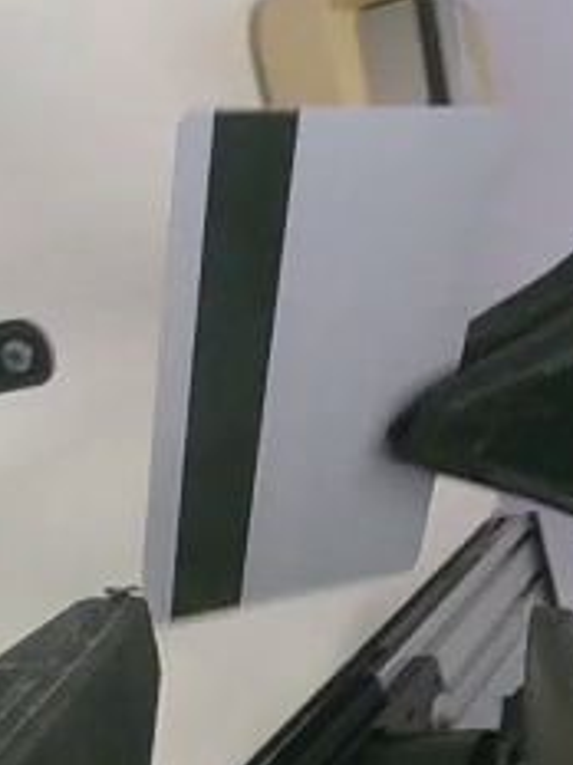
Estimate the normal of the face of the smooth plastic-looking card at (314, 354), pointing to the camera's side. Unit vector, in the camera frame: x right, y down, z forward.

[0.39, 0.40, -0.83]

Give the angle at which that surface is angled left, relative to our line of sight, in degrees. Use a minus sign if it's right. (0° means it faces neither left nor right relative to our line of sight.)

-26

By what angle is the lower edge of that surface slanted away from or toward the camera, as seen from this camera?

Away by 25°.

